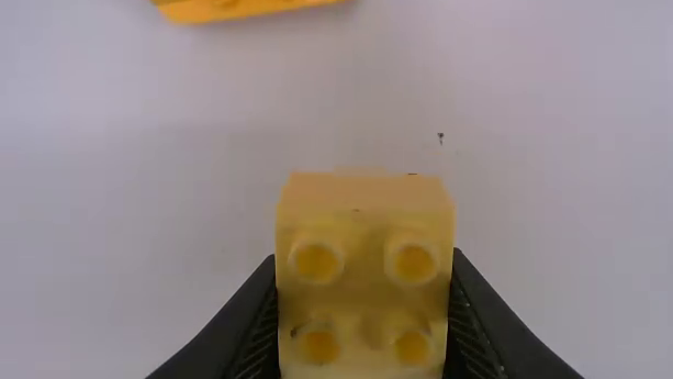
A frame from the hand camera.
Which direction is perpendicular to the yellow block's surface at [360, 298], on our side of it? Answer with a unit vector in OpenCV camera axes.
(-0.06, 0.24, -0.97)
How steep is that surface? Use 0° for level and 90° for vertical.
8 degrees
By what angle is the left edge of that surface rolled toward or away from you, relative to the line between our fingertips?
0 degrees
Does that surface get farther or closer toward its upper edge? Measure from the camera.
Closer
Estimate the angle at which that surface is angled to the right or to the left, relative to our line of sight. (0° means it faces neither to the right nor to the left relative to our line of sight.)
0 degrees
